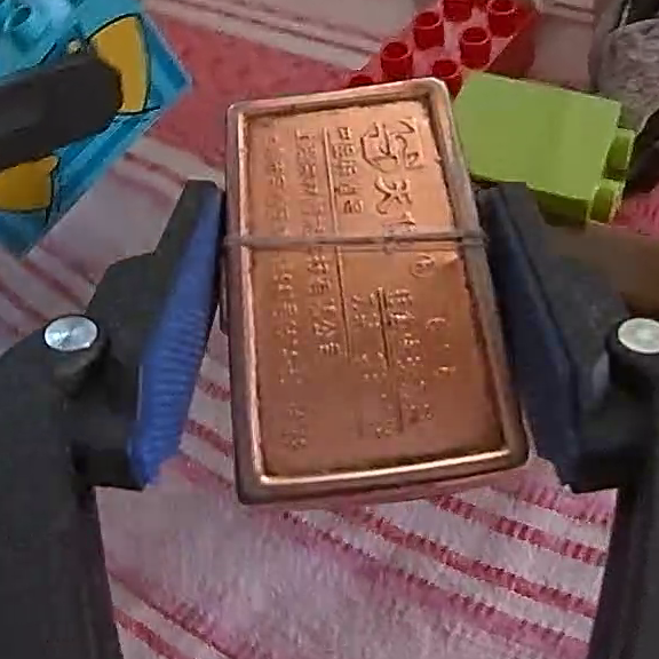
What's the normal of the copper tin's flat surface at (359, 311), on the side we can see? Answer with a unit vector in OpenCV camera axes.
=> x=-0.10, y=-0.37, z=-0.92
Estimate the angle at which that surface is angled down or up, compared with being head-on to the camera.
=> Up by 23°
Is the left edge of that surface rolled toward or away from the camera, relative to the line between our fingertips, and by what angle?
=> Away by 4°
